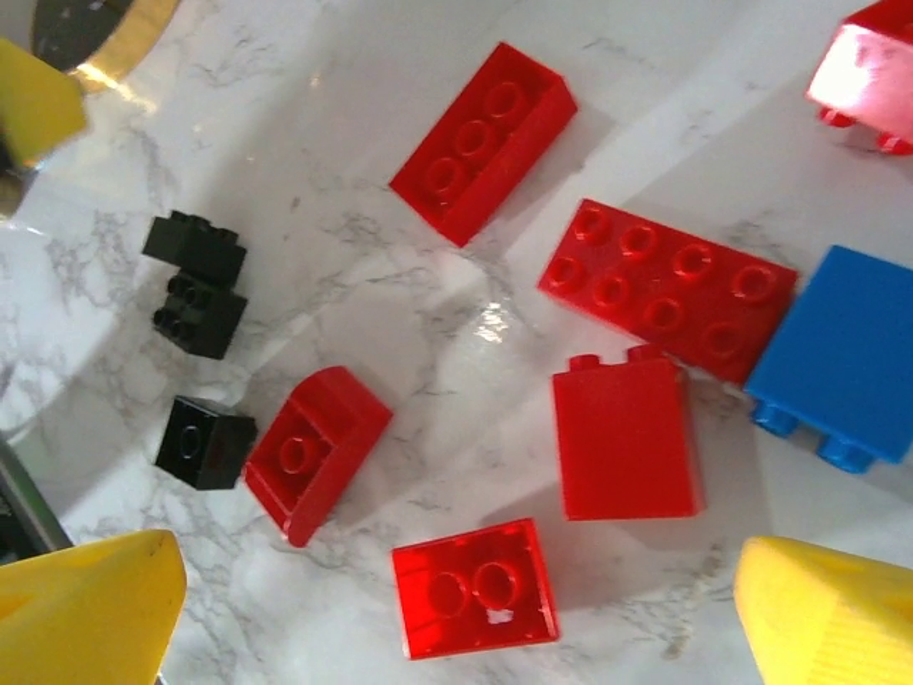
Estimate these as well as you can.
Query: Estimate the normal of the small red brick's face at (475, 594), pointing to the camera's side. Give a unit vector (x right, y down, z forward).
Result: [-0.45, -0.26, -0.86]
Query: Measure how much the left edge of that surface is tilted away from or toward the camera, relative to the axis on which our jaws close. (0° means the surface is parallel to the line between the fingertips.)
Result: Away by 26°
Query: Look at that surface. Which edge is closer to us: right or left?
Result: Right
